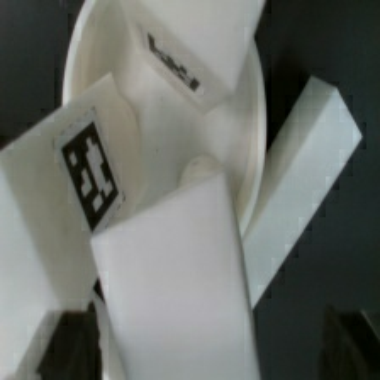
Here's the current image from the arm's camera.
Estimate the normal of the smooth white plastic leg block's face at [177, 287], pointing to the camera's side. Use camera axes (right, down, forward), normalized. (-0.04, 0.30, -0.95)
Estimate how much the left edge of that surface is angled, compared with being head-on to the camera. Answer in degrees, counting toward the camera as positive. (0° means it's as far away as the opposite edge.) -5
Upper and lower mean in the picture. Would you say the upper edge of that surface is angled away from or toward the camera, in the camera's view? Toward.
